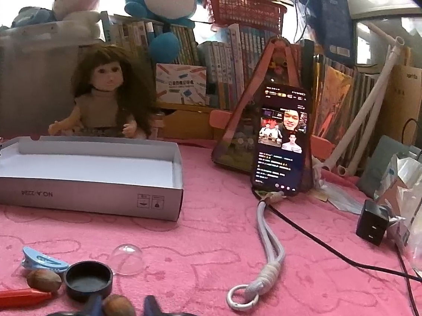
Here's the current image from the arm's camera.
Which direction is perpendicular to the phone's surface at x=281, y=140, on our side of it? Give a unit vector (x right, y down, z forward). [-0.24, -0.13, -0.96]
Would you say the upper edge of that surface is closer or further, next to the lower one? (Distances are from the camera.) further
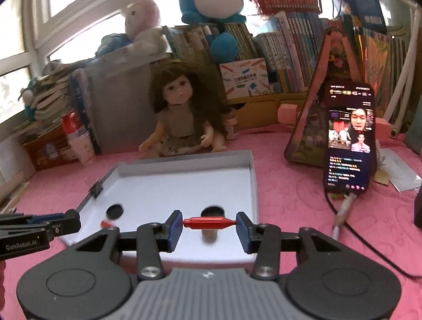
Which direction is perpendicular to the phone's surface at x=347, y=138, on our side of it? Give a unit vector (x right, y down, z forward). [-0.57, 0.20, -0.80]
